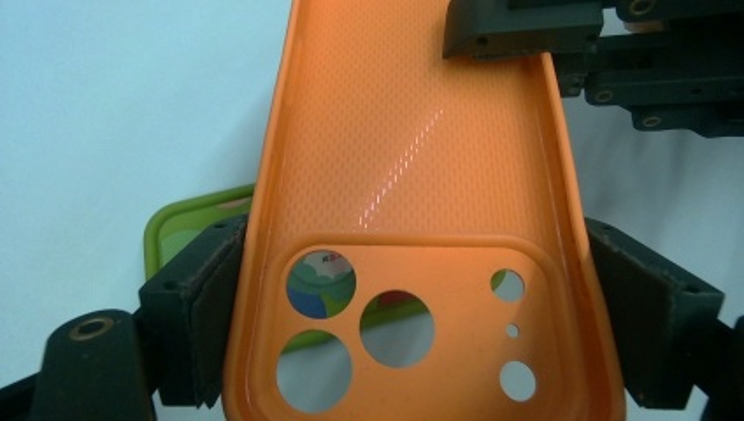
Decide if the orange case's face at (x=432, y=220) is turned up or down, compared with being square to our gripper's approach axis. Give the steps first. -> Normal (right, down, forward): (-0.03, -0.40, -0.92)
Fingers: (0.00, -0.32, 0.95)
Result: Up.
